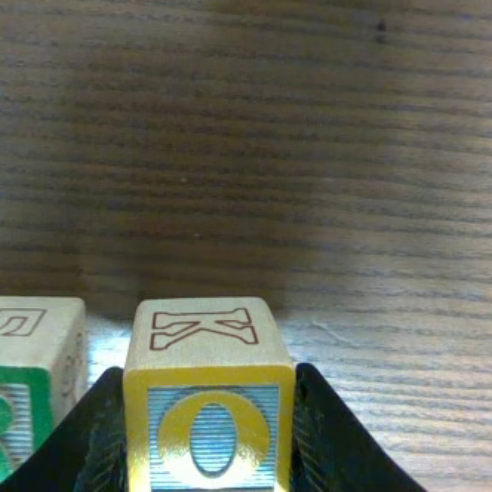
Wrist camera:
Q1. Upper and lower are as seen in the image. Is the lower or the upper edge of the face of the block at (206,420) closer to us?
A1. the upper edge

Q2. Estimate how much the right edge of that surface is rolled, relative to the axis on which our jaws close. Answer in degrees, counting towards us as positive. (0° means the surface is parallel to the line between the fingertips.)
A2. -3

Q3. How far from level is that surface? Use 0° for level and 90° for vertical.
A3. 9°

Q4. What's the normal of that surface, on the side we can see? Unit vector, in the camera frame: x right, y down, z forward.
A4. [0.15, 0.14, -0.98]

